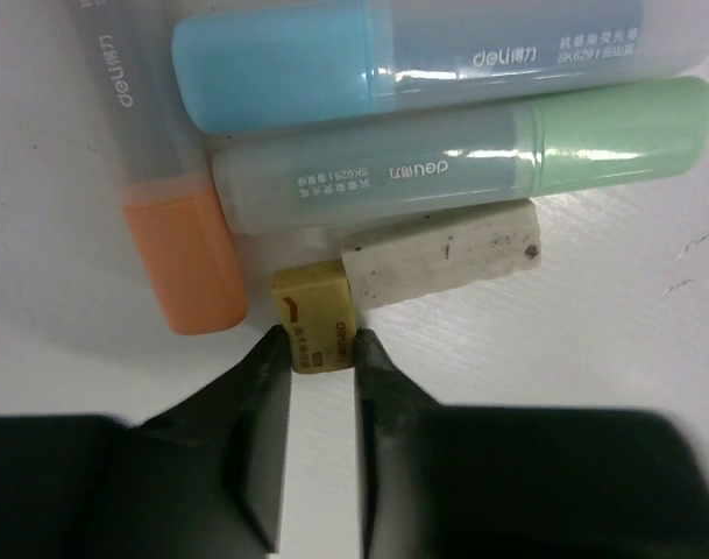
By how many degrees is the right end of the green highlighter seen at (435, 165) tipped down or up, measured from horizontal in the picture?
9° up.
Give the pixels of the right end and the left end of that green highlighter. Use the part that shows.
(708, 123) and (219, 198)
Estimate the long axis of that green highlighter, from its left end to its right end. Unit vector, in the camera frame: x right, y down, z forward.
x=0.99, y=-0.13, z=-0.06
